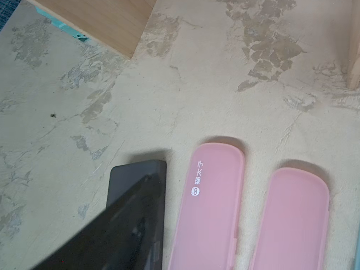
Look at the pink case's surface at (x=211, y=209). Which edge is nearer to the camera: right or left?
The right edge.
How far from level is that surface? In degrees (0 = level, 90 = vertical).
2 degrees.
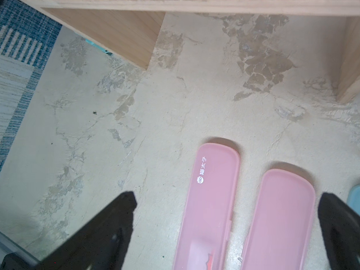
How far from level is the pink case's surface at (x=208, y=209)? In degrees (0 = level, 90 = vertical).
2 degrees.
